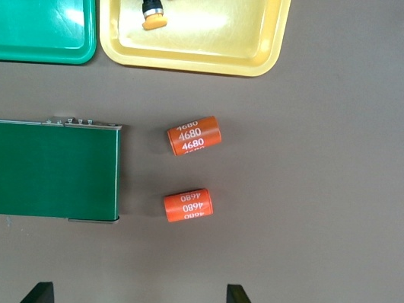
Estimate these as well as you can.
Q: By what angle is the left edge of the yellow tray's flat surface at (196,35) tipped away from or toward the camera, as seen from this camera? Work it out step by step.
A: Normal (right, down, forward): [0.14, 0.26, -0.95]
Result: toward by 7°
